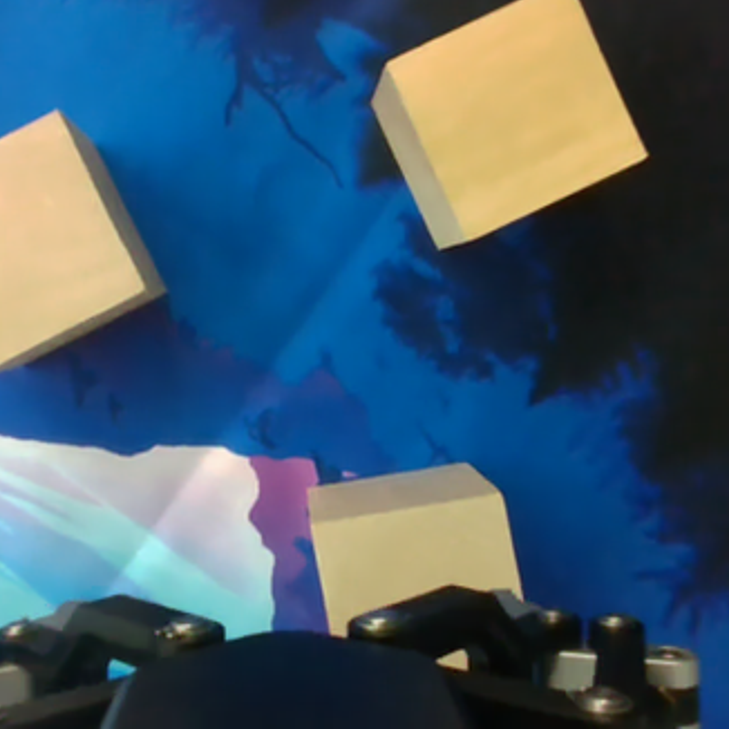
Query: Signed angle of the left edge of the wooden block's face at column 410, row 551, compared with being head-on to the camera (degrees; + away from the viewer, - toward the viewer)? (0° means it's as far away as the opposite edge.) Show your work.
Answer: Normal (right, down, forward): x=0.06, y=0.07, z=-1.00
Result: -6
